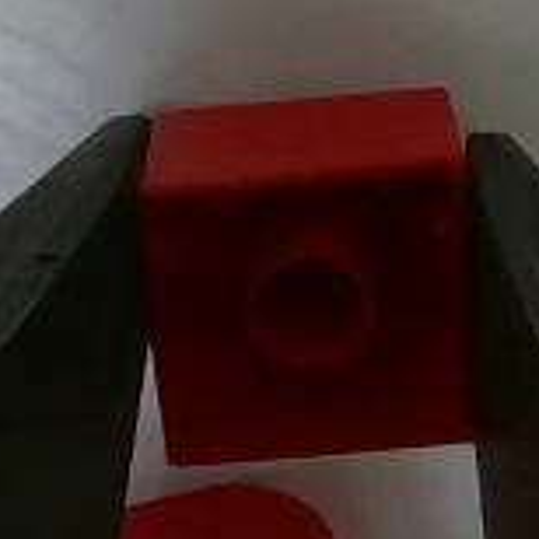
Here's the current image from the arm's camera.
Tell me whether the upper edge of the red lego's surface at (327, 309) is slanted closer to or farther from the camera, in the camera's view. closer
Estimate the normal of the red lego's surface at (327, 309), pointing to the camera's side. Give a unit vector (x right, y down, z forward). (-0.01, 0.48, -0.88)
